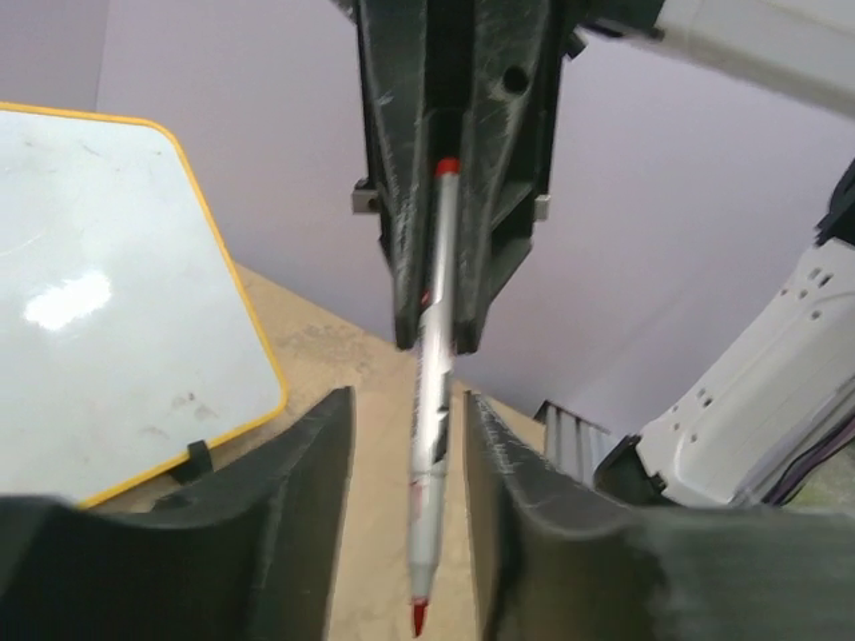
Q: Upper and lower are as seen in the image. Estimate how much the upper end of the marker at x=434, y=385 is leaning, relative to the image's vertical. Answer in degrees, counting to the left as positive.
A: -4
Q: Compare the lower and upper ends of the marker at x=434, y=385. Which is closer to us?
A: Lower
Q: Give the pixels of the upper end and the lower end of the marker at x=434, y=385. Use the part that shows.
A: x=450, y=158 and x=416, y=636
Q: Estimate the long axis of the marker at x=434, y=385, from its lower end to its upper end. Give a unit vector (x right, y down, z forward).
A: [0.07, -0.93, 0.36]
